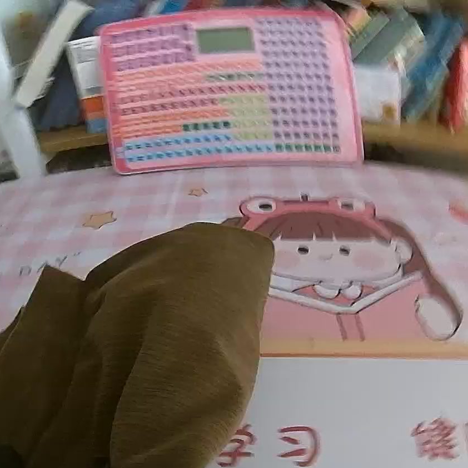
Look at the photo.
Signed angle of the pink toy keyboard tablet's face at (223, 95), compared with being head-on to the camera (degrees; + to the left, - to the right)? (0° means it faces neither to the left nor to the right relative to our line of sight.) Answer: 0
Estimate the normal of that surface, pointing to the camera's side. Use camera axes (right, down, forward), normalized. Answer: (0.02, 0.10, -0.99)
